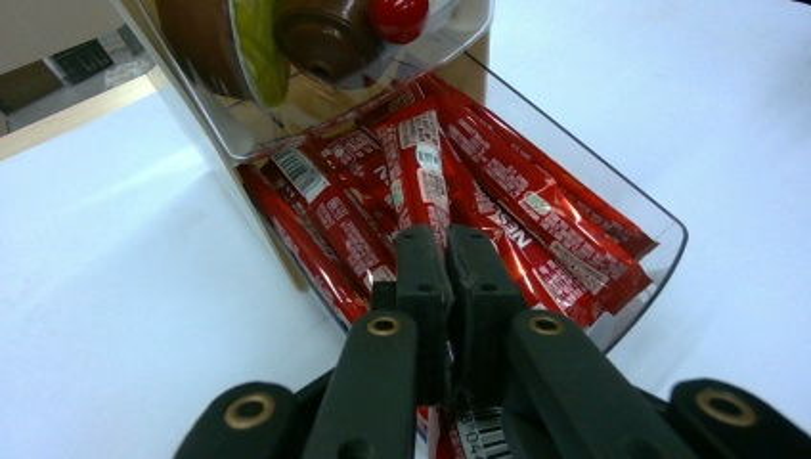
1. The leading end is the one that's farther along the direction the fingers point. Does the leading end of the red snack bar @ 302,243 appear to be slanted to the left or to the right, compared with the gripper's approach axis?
left
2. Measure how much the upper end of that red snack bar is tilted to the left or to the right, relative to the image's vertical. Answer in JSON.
{"direction": "left", "degrees": 38}
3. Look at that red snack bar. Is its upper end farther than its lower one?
yes
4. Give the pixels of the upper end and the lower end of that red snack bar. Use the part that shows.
242,165 and 360,316
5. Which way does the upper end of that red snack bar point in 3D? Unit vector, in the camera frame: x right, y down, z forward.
(-0.63, -0.67, 0.39)
